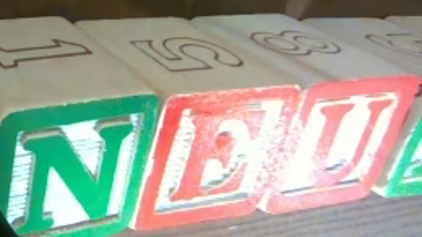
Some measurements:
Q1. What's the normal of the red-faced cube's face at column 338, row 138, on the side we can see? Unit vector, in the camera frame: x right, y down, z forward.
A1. [0.66, 0.50, -0.56]

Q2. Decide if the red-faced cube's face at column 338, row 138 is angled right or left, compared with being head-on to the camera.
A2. right

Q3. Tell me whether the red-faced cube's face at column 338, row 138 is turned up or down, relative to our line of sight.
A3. down

